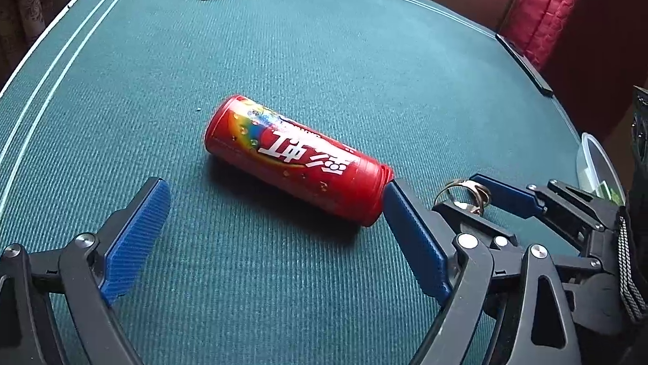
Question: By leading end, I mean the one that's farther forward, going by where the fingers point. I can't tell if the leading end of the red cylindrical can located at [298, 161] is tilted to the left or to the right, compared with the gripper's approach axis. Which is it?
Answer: Left.

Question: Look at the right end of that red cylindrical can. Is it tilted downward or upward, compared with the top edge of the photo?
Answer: Down.

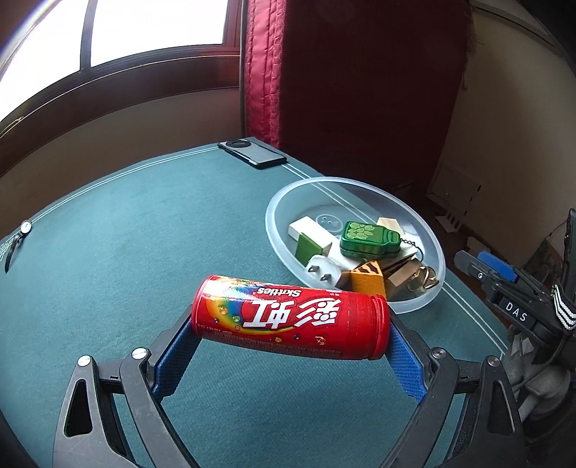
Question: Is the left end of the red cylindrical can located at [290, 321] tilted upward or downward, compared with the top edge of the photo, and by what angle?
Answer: Up by 8°.

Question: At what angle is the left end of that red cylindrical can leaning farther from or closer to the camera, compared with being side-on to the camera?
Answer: Farther by 2°.

